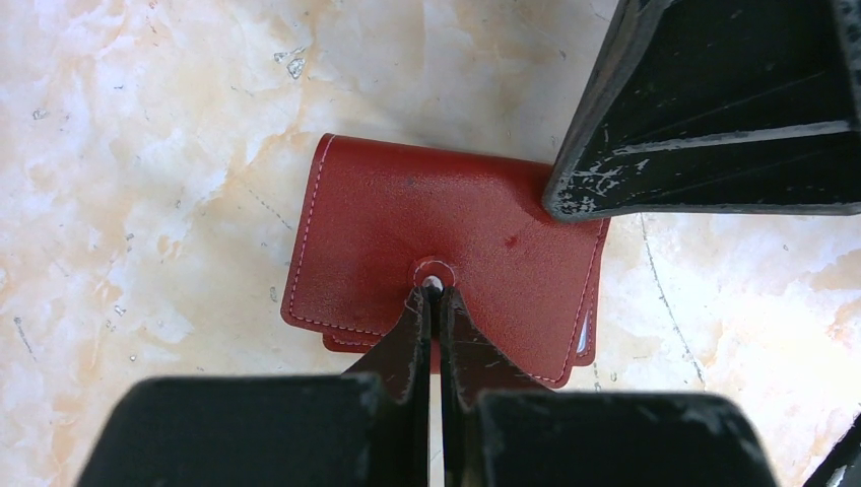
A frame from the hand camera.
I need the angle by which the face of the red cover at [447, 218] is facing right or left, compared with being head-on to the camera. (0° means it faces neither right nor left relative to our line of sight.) 2 deg right
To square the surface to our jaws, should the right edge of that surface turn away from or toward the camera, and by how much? turn it 1 deg toward the camera
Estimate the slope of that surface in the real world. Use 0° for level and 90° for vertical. 2 deg
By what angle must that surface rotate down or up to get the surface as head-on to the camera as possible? turn it 2 deg up
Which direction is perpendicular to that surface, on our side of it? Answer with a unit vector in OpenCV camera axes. (0.00, 0.08, -1.00)
